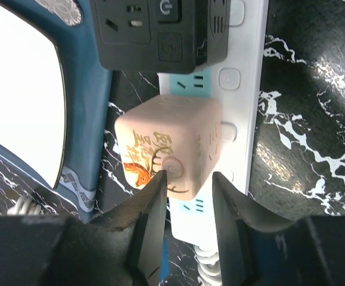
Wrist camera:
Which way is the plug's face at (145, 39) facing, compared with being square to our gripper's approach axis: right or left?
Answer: Left.
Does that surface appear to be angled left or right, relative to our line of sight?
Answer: Left.
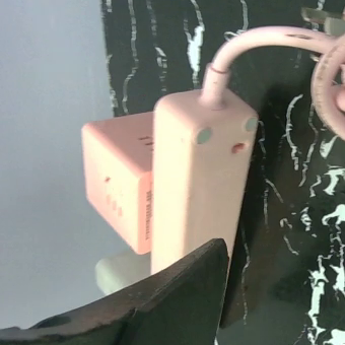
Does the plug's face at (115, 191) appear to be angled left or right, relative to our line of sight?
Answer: Left.
